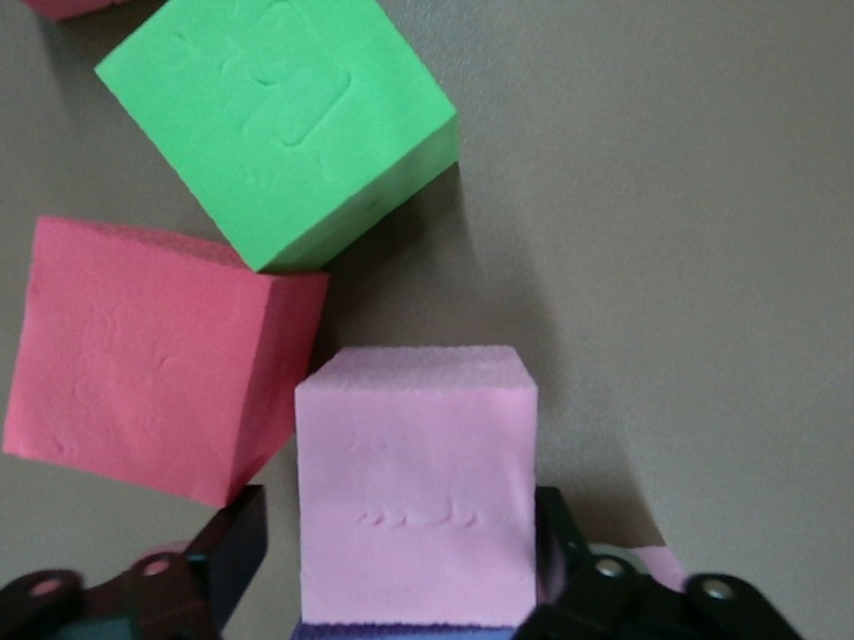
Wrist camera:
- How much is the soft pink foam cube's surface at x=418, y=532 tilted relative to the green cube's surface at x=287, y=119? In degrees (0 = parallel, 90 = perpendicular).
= 6°
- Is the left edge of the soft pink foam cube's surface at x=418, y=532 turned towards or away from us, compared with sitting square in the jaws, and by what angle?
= 2° away from us
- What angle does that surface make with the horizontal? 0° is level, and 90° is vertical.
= 6°
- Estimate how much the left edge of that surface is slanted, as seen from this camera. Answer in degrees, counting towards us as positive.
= -3
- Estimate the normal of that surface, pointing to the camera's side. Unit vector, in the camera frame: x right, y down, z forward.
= x=-0.04, y=0.02, z=-1.00
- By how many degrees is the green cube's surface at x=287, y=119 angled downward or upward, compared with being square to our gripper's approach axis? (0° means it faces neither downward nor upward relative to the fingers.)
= 2° downward
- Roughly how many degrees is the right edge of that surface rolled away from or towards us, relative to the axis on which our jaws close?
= 2° towards us
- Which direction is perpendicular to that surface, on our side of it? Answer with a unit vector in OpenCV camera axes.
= x=-0.04, y=0.12, z=-0.99
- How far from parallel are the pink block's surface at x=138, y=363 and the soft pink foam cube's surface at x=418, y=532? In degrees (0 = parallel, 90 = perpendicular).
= 5°
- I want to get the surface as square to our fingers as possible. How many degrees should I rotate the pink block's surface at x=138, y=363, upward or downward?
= Turn it 1° upward
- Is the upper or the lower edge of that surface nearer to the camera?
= The upper edge
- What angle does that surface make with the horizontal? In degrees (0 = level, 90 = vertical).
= 1°
